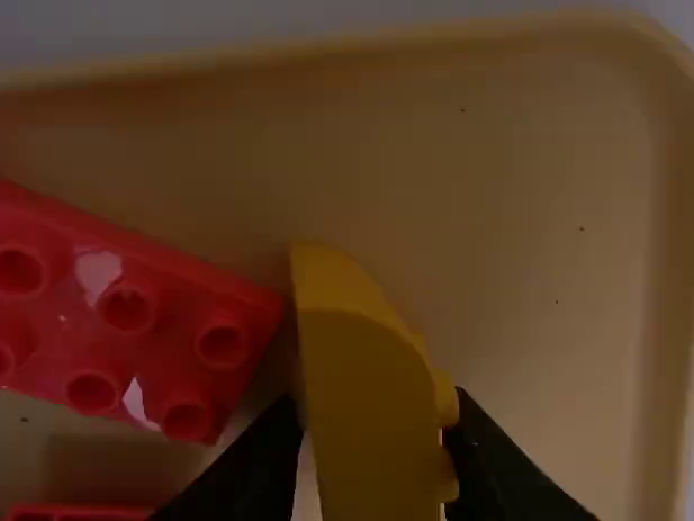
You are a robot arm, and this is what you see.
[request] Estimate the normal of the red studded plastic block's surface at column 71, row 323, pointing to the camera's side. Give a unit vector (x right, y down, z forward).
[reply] (0.19, 0.25, -0.95)
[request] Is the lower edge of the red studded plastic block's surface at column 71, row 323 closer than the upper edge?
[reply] No
